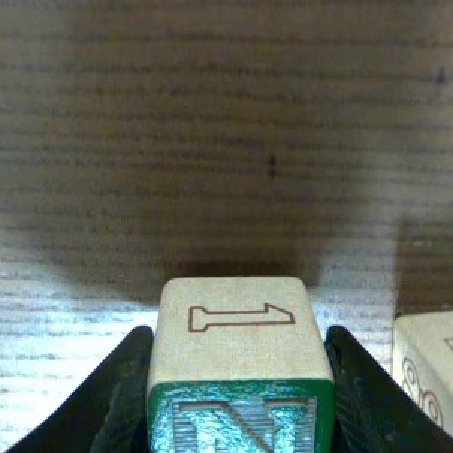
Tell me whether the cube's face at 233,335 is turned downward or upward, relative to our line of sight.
Upward

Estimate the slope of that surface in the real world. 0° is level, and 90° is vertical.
83 deg

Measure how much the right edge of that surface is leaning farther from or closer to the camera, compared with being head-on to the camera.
1 deg farther from the camera

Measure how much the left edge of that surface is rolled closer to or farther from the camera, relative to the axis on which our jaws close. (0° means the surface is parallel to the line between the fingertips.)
0 deg

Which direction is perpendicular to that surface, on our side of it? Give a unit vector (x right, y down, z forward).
x=0.01, y=-0.89, z=-0.45

